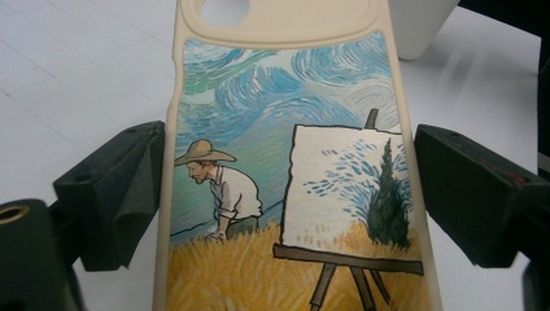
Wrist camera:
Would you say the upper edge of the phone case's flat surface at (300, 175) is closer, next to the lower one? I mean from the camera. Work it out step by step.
Normal (right, down, forward): [0.00, -0.31, -0.95]
Result: No.

